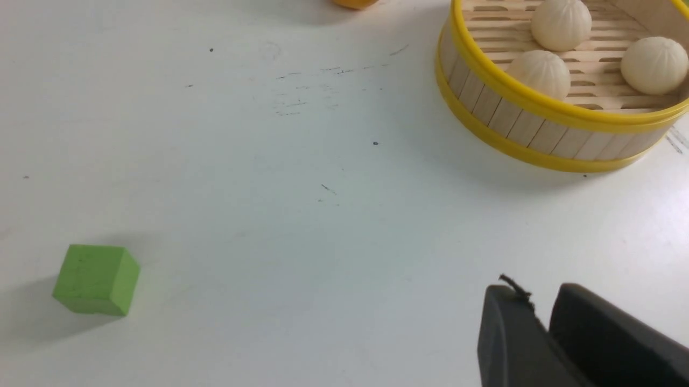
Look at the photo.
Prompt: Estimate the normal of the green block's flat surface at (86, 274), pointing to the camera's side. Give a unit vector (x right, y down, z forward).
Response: [0.09, -0.54, -0.84]

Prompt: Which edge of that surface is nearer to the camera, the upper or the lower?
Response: Lower.

